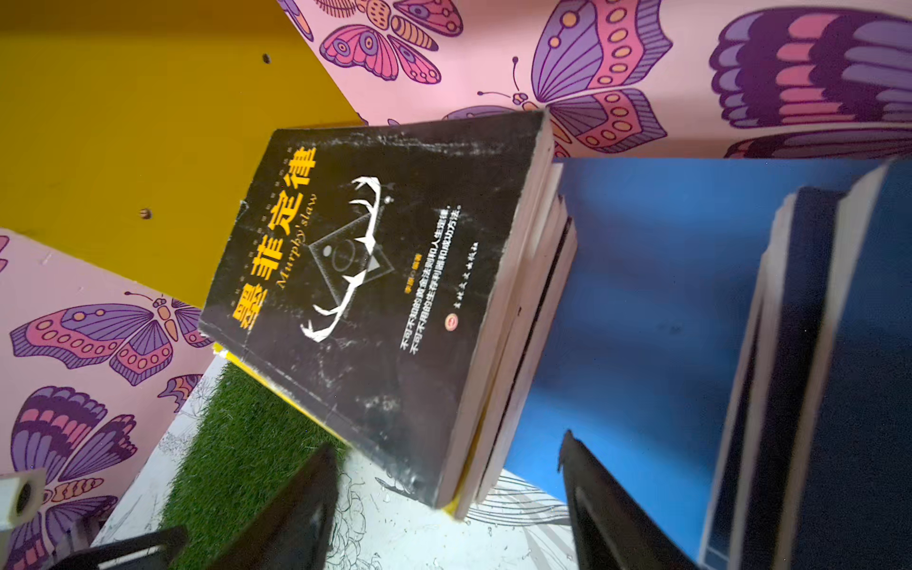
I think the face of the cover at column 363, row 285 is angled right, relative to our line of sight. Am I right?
No
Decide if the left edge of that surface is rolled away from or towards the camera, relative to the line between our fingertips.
Away from the camera
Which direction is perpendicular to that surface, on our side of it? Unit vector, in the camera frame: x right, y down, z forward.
(-0.46, -0.21, -0.86)
